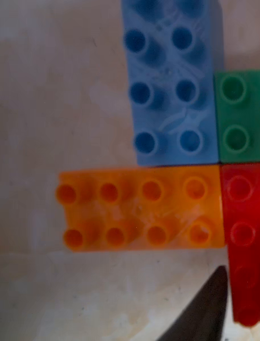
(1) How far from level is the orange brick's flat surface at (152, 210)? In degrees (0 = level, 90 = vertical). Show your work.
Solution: Normal (right, down, forward): x=-0.60, y=0.10, z=-0.79
Up: x=-0.61, y=0.12, z=-0.78
Result: 1°
